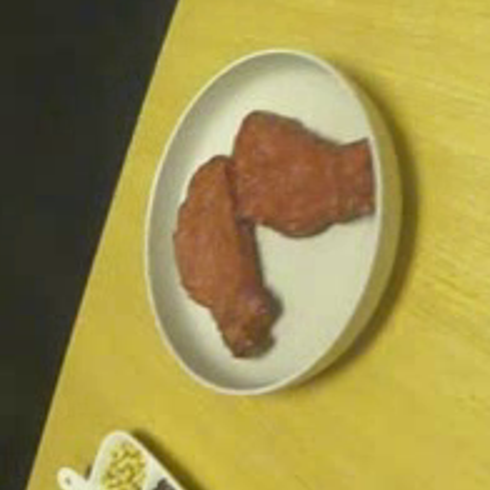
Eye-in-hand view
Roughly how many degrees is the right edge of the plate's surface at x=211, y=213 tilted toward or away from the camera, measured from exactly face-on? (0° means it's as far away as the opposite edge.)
49° toward
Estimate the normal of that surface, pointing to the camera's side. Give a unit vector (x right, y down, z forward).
[-0.72, -0.07, -0.69]
